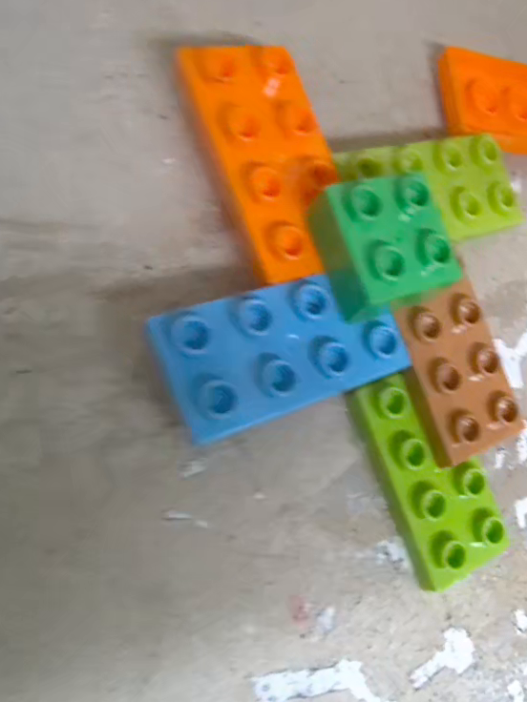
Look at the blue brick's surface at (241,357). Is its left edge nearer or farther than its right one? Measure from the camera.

Nearer.

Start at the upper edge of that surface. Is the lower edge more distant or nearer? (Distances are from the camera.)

Nearer.

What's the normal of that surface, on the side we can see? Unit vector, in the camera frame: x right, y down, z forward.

x=0.24, y=-0.27, z=-0.93

